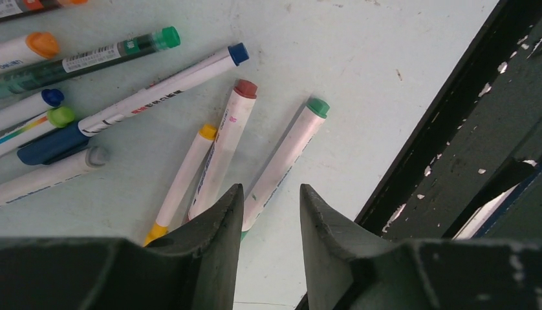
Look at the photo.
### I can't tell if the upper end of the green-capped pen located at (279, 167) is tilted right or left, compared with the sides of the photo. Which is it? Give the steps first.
Ends: upper (323, 100); lower (236, 234)
Result: Right

